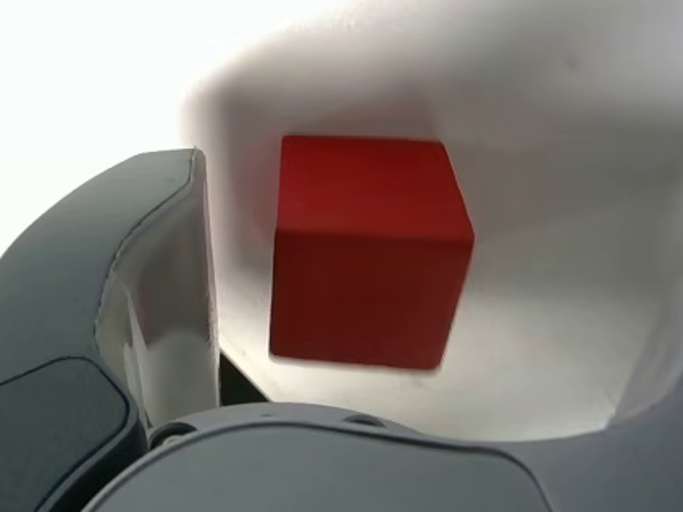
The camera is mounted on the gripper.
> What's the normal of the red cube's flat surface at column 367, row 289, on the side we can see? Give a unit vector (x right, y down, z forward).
x=0.03, y=0.59, z=-0.81
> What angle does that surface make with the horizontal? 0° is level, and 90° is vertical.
3°
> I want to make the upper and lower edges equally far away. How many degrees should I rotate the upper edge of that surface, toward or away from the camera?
turn it 39° away from the camera
